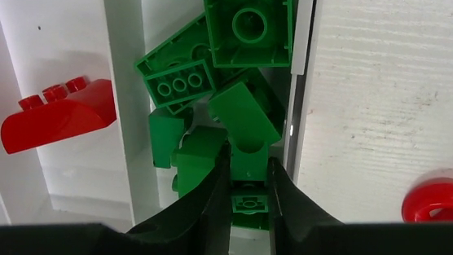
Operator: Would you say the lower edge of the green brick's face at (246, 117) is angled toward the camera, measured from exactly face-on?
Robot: No
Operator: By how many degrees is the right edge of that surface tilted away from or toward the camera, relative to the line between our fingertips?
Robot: Toward by 7 degrees
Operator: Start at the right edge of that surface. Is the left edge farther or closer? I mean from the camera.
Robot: Farther
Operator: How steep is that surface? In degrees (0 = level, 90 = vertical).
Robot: 3 degrees
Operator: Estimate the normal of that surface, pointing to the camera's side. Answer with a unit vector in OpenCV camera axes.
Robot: [-0.22, 0.43, -0.88]
